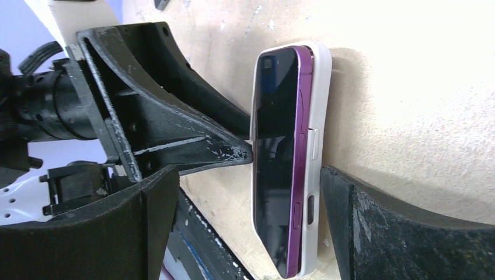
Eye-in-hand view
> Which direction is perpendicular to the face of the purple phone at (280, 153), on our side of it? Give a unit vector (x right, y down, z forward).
(-0.84, 0.09, -0.53)
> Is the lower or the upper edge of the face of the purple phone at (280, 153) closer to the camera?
upper
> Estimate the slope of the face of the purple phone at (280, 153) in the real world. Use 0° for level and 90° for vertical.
5 deg
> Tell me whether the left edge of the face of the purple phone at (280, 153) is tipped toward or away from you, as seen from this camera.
away
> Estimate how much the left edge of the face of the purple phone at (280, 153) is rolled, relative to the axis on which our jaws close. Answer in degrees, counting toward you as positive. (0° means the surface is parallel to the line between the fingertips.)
-56
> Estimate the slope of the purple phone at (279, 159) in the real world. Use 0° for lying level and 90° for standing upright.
1 deg
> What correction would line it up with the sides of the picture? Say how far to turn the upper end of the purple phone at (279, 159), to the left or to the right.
turn it left by 2 deg
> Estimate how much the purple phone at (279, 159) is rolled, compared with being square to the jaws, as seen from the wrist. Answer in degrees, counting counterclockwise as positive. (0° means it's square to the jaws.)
-1
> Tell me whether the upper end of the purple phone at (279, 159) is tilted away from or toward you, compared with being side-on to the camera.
toward
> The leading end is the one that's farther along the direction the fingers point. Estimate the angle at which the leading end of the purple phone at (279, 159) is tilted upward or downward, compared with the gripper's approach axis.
up by 50 deg
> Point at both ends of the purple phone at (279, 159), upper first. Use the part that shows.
(283, 45) and (275, 277)
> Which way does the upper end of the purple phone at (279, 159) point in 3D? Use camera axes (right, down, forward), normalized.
(0.01, -0.98, -0.19)
